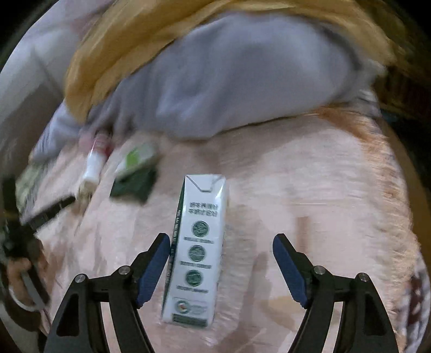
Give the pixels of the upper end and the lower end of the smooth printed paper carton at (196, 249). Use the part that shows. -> (207, 172) and (187, 325)
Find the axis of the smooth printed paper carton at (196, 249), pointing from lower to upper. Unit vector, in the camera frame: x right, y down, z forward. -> (0.12, -0.88, 0.46)
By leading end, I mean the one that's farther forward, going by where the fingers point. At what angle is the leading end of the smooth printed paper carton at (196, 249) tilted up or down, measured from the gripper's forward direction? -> up by 53 deg
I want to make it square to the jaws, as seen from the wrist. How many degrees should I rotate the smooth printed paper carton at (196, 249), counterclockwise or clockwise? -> turn it counterclockwise by 8 deg
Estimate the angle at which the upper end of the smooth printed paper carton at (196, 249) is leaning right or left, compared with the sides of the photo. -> right by 7 deg
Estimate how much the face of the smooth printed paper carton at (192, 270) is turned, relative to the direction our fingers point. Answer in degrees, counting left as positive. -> 7
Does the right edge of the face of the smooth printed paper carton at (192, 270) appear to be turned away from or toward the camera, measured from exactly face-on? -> toward
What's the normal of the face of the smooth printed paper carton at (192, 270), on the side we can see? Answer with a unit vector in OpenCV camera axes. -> (-0.10, -0.48, -0.87)
